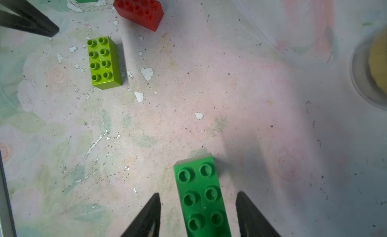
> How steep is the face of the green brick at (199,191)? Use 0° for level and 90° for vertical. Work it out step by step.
Normal (right, down, forward): (-0.05, -0.14, -0.99)
Up: (-0.03, -0.11, -0.99)
Result: 2 deg
